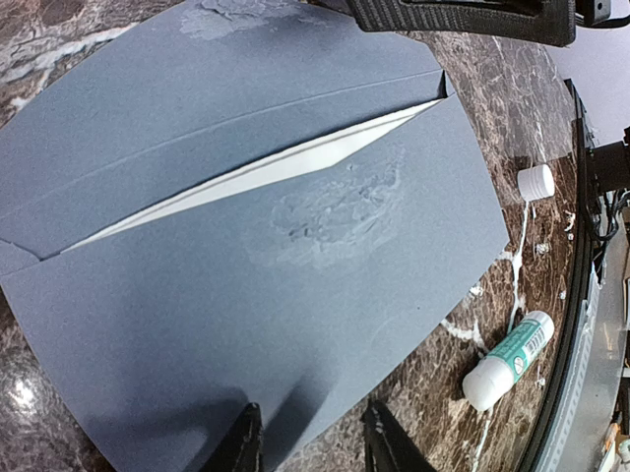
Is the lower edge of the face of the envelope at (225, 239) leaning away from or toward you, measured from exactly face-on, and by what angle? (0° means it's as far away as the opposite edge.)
8° toward me

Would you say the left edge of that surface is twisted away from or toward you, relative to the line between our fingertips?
toward me

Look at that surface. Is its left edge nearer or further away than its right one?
nearer

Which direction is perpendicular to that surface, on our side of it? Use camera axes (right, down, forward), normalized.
x=0.49, y=-0.14, z=-0.86

